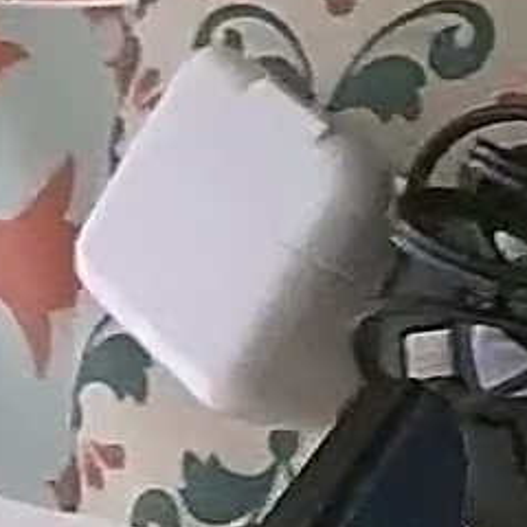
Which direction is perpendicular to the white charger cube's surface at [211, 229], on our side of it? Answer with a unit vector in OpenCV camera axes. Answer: x=-0.58, y=-0.21, z=-0.79
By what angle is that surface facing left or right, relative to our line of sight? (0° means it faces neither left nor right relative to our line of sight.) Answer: Left by 39 degrees.
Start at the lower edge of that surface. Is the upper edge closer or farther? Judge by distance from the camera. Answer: Farther.
